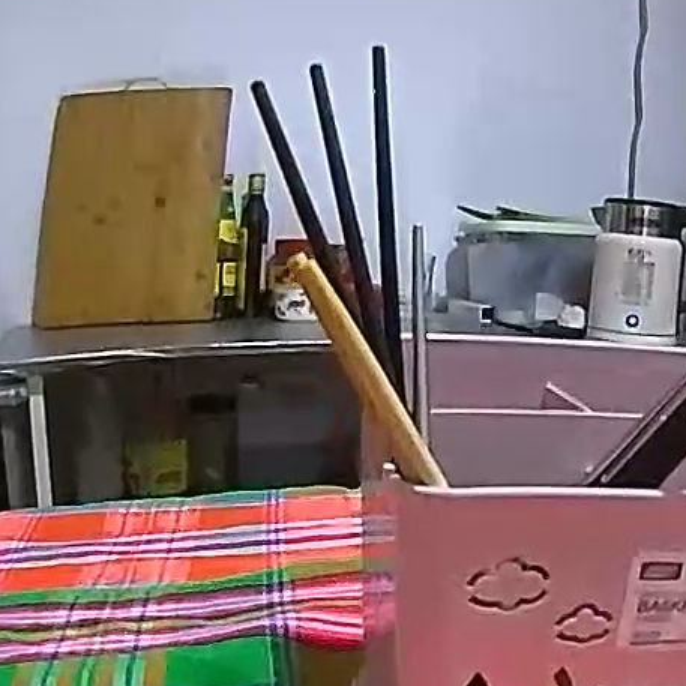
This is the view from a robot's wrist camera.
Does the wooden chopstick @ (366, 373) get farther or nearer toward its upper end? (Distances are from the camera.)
nearer
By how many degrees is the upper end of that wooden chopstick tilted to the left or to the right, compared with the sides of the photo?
30° left
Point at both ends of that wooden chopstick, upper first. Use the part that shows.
(298, 255) and (433, 493)
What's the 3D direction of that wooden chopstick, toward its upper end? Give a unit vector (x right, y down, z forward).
x=-0.48, y=-0.86, z=-0.18
